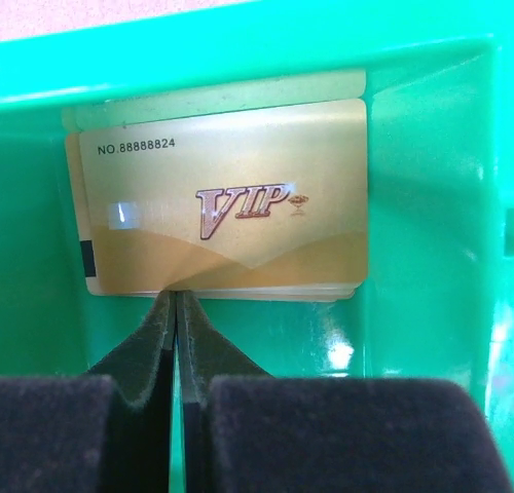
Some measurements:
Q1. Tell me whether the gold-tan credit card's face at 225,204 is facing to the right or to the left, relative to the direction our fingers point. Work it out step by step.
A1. Normal (right, down, forward): [-0.01, 0.25, -0.97]
Fingers: [-0.11, -0.77, 0.63]
Result: Left.

